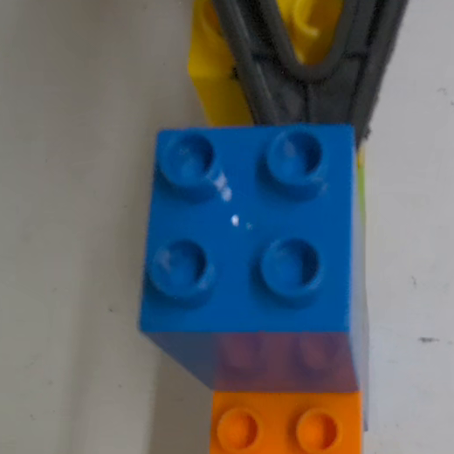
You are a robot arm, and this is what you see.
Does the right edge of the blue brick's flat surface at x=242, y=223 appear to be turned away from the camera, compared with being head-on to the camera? No.
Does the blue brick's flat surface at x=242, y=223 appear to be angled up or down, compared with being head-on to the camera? Up.
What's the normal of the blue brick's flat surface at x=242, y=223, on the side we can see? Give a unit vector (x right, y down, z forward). [-0.23, -0.35, -0.91]
